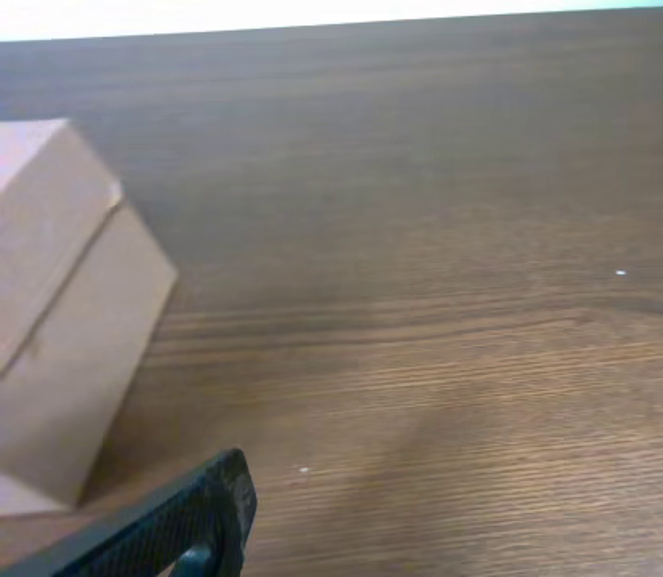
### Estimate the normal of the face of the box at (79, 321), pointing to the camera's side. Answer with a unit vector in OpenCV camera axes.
x=0.97, y=-0.04, z=-0.24

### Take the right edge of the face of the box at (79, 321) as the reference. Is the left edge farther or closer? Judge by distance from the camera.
Closer.

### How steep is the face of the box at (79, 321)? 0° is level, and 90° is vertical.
88°.

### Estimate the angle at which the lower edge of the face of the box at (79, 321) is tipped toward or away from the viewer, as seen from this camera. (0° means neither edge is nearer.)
Toward the viewer by 2°.

